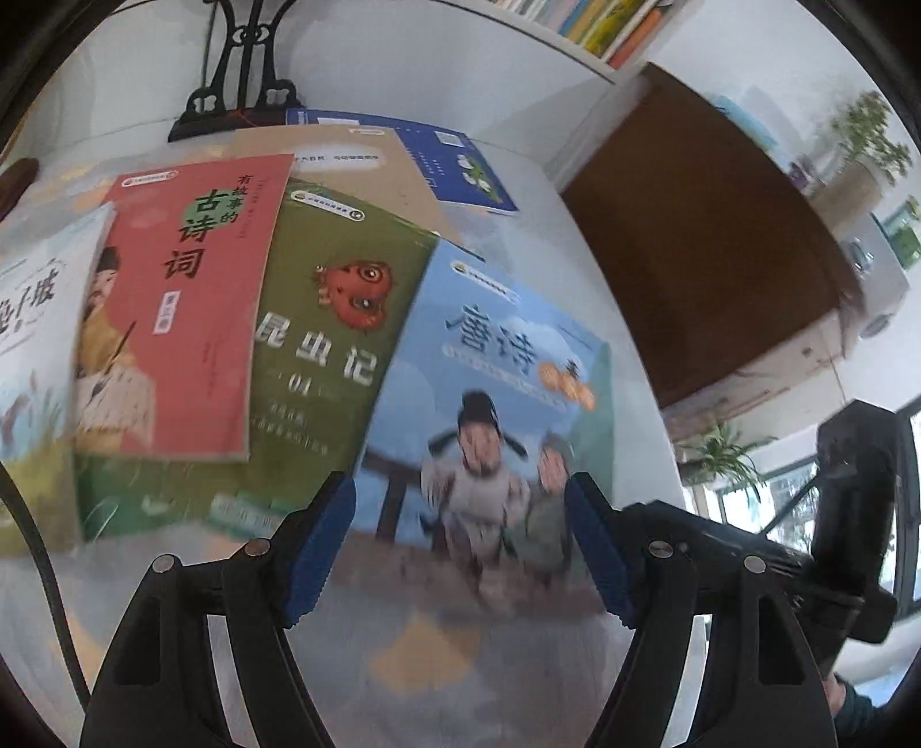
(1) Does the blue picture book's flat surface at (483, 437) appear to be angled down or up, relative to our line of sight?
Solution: up
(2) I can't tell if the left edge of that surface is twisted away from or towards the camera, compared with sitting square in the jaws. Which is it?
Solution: towards the camera
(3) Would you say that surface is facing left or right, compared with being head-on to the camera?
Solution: right
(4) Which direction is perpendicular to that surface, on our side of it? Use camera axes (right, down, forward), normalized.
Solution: x=0.49, y=-0.38, z=-0.78
